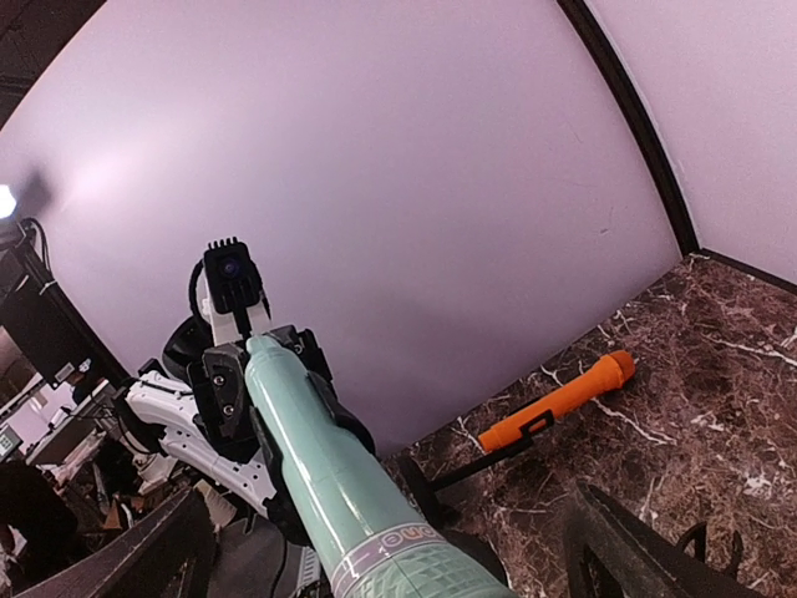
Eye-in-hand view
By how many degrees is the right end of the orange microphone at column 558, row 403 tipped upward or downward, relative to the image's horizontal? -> Upward by 31 degrees.
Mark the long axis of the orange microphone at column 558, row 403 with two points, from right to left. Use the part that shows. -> column 631, row 357 and column 482, row 445
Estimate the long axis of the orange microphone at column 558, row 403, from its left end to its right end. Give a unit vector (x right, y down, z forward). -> [0.90, -0.43, 0.07]
